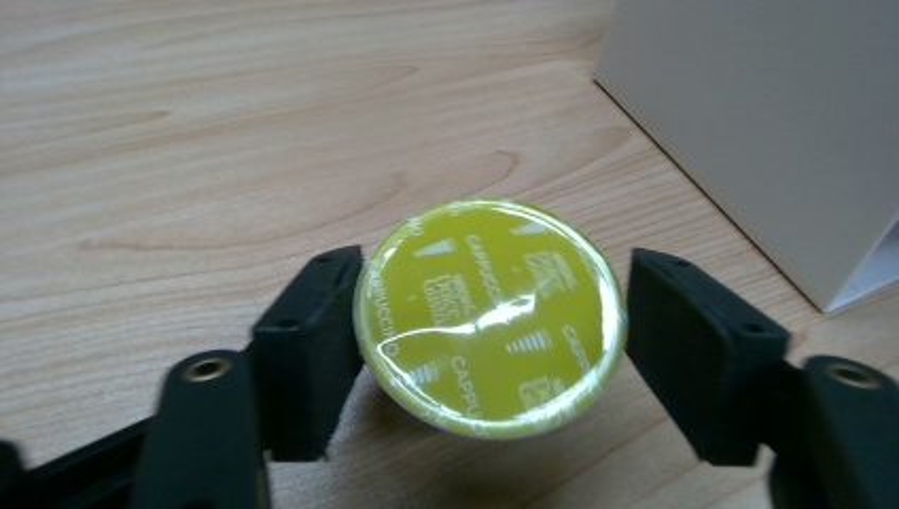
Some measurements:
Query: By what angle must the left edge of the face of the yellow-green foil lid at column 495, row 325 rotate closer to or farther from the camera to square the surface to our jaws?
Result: 0°
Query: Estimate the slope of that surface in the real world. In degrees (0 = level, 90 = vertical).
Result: 7°
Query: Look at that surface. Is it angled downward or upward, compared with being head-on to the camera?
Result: up
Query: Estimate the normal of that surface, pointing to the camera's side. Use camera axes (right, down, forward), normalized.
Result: (0.01, -0.50, -0.87)
